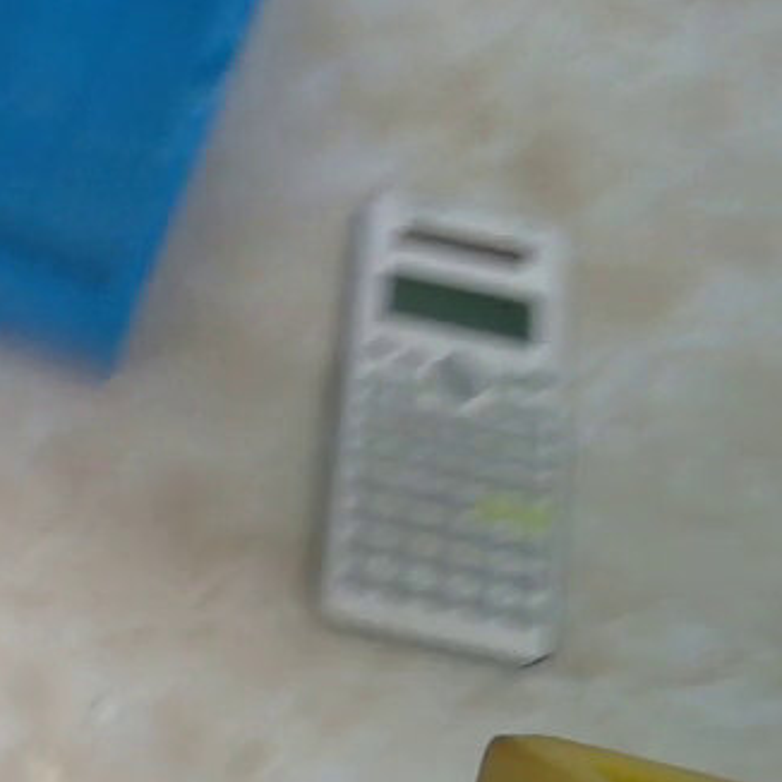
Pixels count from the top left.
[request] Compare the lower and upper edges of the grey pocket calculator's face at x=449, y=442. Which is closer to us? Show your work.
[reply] Normal (right, down, forward): (0.37, -0.35, -0.86)
Result: the lower edge
